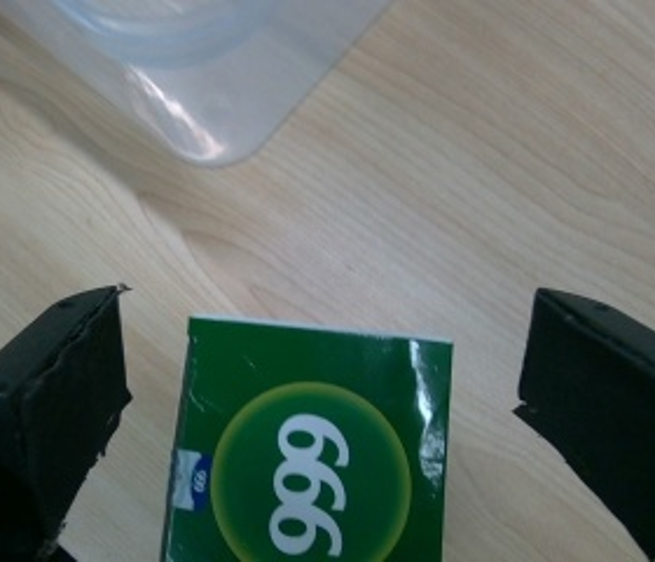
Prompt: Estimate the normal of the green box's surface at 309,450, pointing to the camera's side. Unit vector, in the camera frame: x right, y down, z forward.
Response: x=0.05, y=-0.12, z=-0.99

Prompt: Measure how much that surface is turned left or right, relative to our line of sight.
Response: right by 1 degree

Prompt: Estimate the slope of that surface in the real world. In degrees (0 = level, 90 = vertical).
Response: 2 degrees

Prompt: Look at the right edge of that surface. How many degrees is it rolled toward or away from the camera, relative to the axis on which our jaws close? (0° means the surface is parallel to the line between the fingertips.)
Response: toward the camera by 3 degrees

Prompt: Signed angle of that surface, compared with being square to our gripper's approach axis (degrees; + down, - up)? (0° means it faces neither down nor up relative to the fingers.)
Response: -25

